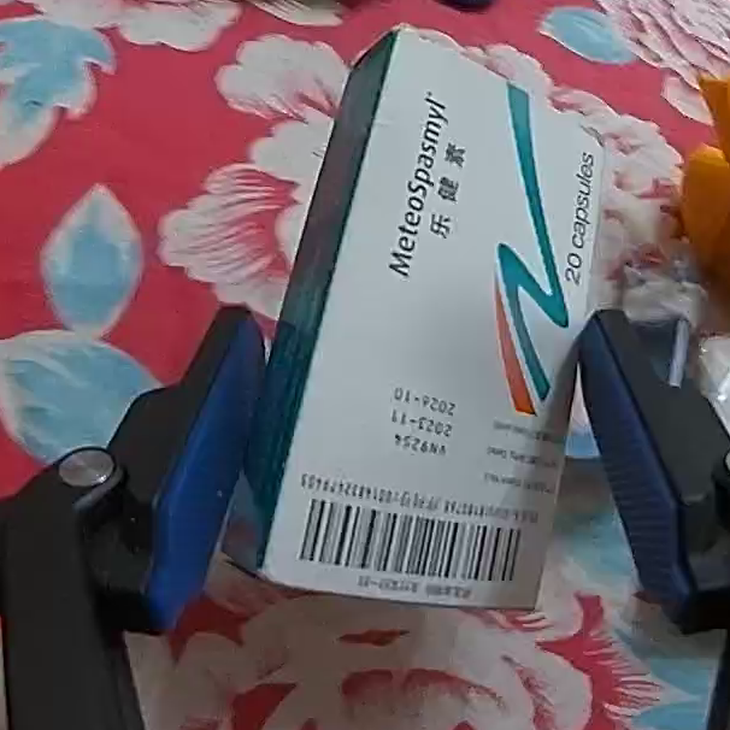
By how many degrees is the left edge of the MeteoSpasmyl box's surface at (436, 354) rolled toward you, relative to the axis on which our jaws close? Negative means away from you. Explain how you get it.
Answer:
Normal (right, down, forward): [0.45, -0.03, -0.89]
Line between the fingertips: [1.00, 0.02, -0.07]
Result: 31
